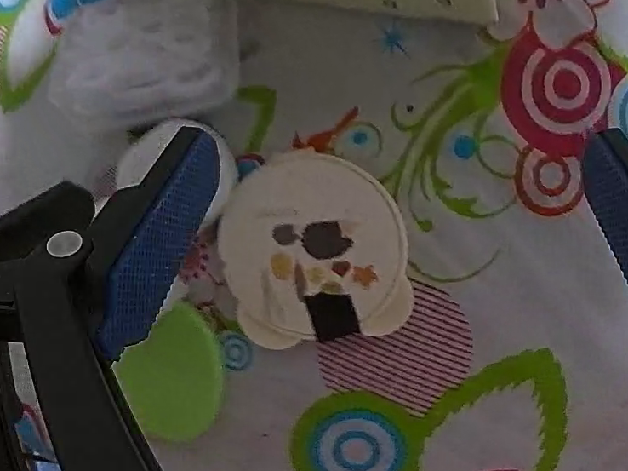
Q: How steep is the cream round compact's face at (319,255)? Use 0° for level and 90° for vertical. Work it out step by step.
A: Normal (right, down, forward): x=-0.26, y=-0.01, z=-0.97
Up: x=-0.27, y=-0.01, z=-0.96
Result: 1°
